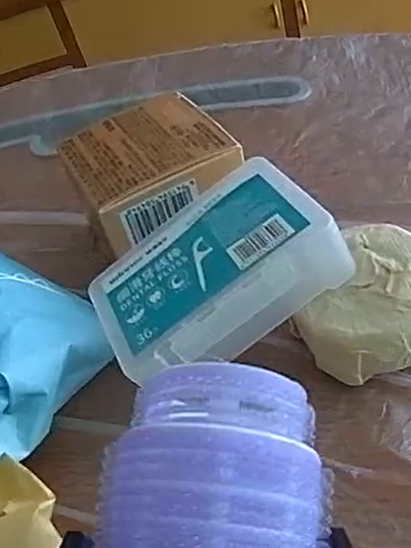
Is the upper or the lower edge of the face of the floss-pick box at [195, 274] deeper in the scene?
The upper edge.
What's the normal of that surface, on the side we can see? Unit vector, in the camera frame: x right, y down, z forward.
[-0.44, -0.52, -0.73]
